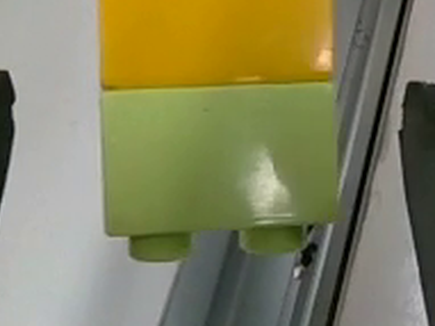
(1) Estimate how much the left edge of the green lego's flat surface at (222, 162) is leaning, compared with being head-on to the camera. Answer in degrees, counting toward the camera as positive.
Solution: 3
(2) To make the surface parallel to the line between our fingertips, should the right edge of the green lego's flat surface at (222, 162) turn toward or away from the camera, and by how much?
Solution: turn it 4° toward the camera
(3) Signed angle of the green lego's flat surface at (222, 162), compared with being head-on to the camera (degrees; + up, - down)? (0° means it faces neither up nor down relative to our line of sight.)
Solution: -8
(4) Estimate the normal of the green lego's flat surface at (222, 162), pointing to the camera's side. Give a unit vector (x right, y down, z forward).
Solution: (0.05, 0.14, -0.99)
